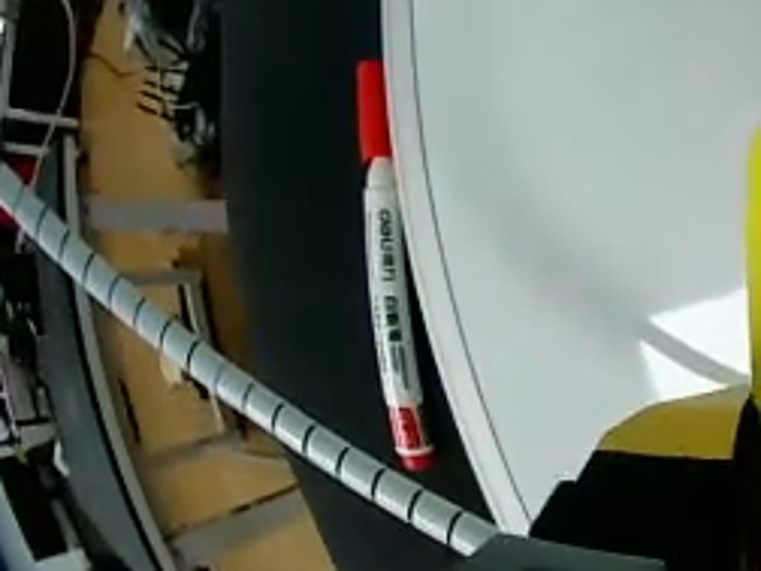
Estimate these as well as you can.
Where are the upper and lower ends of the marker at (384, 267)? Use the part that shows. (378, 62) and (423, 469)
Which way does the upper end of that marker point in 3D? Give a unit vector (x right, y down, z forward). [-0.09, -0.99, -0.09]
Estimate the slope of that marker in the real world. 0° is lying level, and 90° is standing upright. 0°.
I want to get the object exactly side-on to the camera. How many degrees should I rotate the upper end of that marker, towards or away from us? Turn it away from us by 4°.
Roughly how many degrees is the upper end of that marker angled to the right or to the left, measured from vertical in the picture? To the left by 6°.
